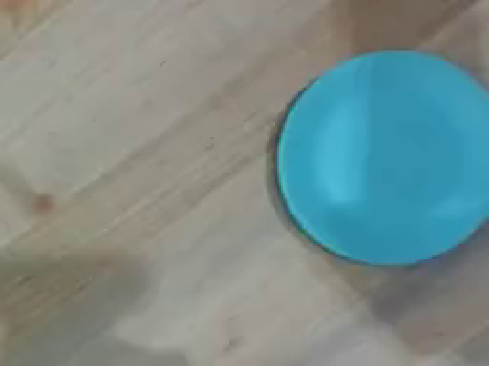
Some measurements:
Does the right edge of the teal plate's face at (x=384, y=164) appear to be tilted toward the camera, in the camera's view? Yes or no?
No.
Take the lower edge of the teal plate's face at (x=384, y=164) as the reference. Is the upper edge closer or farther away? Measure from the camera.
Farther away.
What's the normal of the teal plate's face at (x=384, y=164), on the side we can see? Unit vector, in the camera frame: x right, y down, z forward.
[0.36, -0.21, -0.91]
